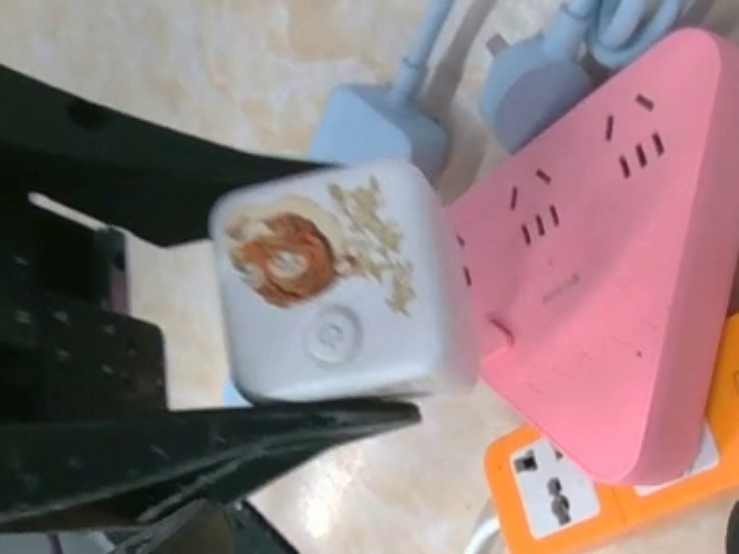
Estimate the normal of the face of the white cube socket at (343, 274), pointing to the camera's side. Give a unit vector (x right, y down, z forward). (-0.23, -0.22, -0.95)
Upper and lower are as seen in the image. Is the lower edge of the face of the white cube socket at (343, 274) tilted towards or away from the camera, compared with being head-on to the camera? towards
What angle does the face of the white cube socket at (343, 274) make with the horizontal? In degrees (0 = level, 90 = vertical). 37°
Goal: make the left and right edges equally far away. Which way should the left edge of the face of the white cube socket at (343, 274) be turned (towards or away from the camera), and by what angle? turn it 15° towards the camera
